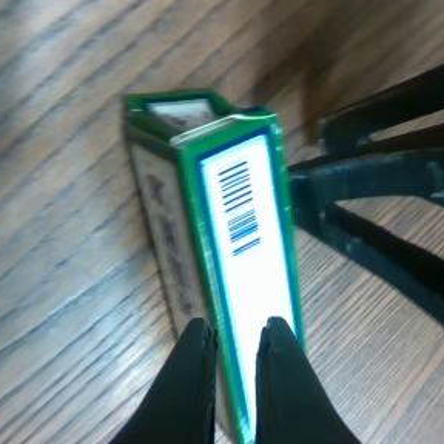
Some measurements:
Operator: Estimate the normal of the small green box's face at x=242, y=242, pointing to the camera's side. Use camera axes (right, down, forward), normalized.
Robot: [0.51, 0.31, -0.80]
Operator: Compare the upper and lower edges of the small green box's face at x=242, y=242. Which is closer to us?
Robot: upper
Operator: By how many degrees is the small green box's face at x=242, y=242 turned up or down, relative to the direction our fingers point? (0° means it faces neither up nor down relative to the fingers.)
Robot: up by 12°
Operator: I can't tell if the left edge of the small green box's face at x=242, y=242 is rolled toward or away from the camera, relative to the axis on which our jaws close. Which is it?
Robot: toward
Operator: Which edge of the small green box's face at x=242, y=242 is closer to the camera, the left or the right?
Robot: left
